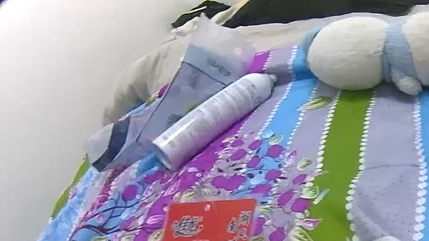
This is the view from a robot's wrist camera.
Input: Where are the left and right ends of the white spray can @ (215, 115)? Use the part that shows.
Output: (160, 160) and (274, 75)
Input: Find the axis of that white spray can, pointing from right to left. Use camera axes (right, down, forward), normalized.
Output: (-0.74, 0.55, -0.39)
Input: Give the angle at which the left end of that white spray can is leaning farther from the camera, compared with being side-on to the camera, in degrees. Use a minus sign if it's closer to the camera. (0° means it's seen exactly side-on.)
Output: -25
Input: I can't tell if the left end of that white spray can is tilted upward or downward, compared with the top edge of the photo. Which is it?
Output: downward
